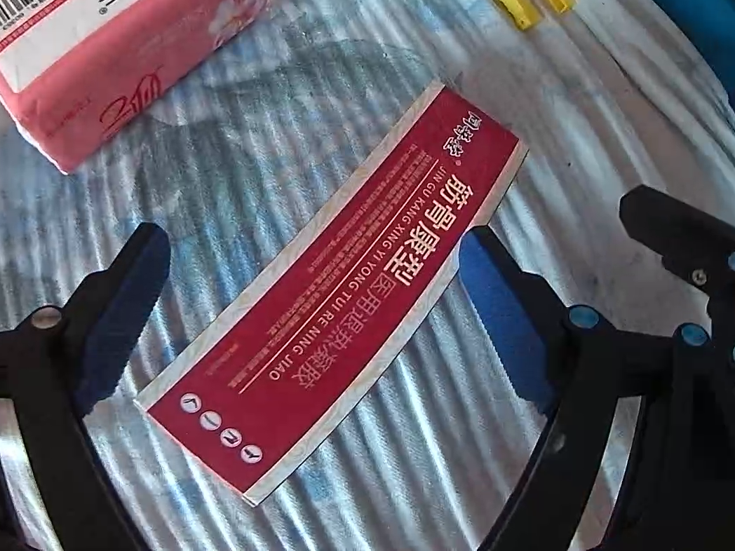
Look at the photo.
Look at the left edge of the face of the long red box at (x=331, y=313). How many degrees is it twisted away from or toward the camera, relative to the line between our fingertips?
Toward the camera by 3°
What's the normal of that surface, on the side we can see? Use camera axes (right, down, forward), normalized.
x=0.19, y=-0.19, z=-0.96
